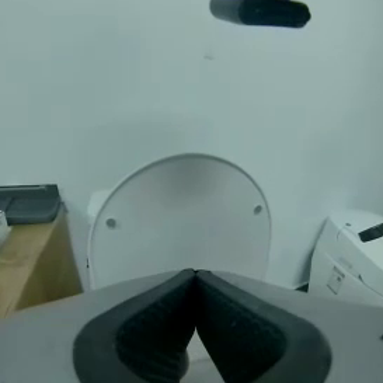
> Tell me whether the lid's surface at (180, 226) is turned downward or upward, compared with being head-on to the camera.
down
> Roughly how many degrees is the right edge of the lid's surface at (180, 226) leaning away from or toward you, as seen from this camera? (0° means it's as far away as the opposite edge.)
16° away
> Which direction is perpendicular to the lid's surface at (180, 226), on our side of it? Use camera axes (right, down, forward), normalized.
(0.30, 0.26, -0.92)
